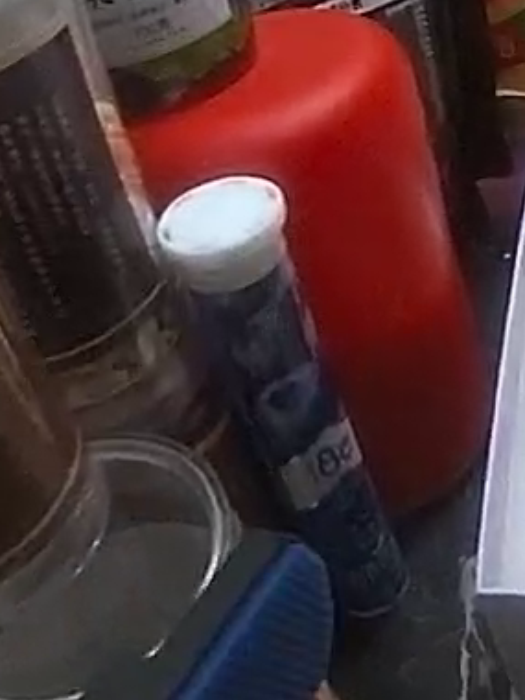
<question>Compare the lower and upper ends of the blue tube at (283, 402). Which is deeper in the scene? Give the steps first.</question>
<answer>Ends: upper (191, 187); lower (389, 611)
Axis, lower to upper (right, down, forward): (-0.34, -0.74, -0.58)
Result: the lower end</answer>
